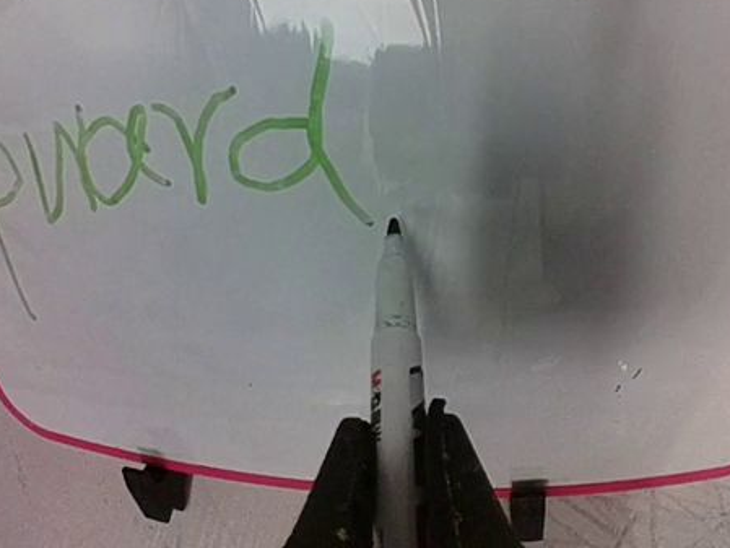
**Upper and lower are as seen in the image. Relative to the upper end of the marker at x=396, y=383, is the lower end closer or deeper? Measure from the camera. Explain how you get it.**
Ends: lower x=402, y=547; upper x=391, y=218
Axis, upper to lower (right, down, forward): (-0.02, 0.64, -0.77)
Result: closer

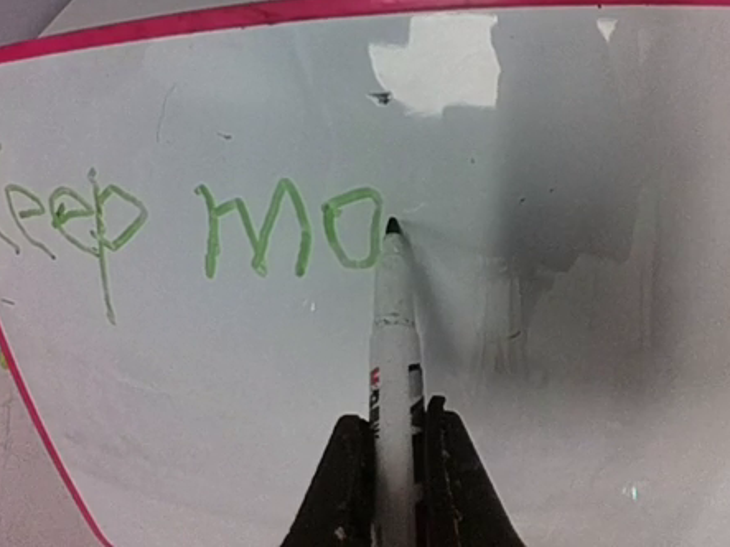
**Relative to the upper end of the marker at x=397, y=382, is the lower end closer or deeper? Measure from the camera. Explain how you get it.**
Ends: lower x=401, y=546; upper x=392, y=218
Axis, upper to lower (right, down, forward): (-0.03, 0.57, -0.82)
Result: closer

